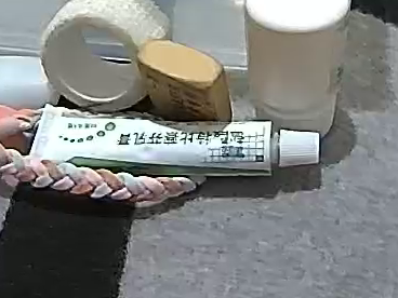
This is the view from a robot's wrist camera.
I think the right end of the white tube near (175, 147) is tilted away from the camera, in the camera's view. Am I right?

no

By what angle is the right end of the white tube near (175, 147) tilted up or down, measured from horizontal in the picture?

down by 4°

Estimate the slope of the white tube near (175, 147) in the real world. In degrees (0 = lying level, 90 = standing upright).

2°

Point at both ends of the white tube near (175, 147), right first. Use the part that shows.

(321, 154) and (30, 134)

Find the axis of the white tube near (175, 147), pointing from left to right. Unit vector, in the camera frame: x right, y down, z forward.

[0.98, 0.06, -0.17]

